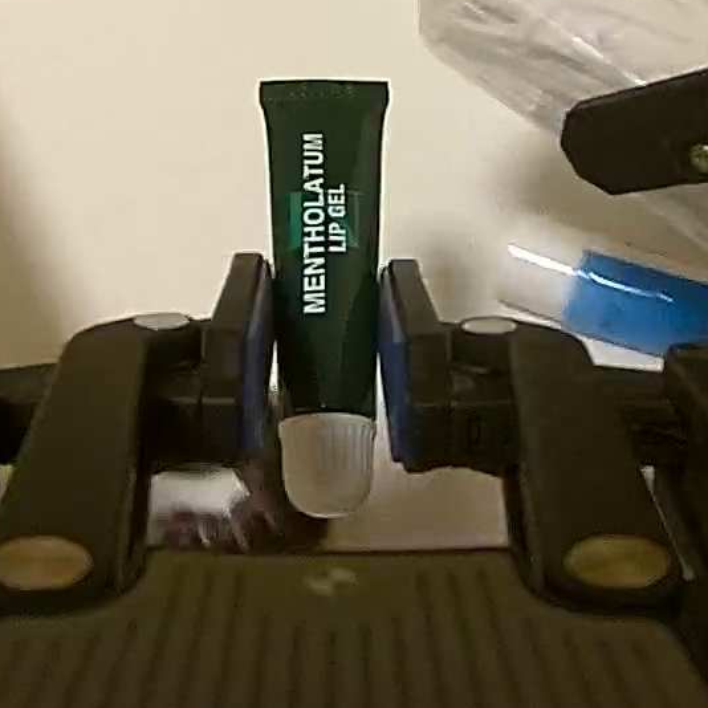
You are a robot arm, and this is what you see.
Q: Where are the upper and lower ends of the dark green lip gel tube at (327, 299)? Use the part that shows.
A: (324, 80) and (330, 517)
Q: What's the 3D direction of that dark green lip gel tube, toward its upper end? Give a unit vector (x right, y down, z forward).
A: [-0.02, -0.98, 0.20]
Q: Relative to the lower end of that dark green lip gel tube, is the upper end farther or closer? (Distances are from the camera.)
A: Farther
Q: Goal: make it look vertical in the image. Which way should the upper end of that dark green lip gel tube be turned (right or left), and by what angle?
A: Turn it 1 degree right
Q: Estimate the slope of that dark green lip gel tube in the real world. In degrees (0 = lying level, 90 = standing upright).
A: 8 degrees
